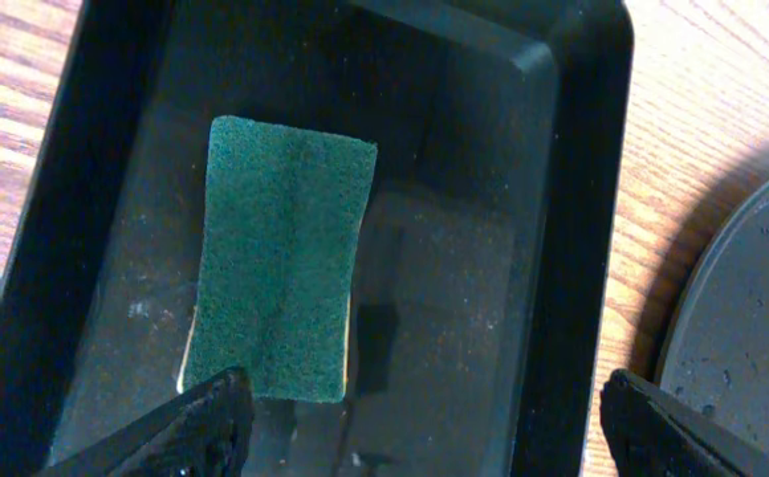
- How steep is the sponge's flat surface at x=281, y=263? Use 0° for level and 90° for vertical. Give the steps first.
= Normal (right, down, forward): (0.18, -0.07, -0.98)
Up: (0.23, -0.08, -0.97)
Result: 3 degrees
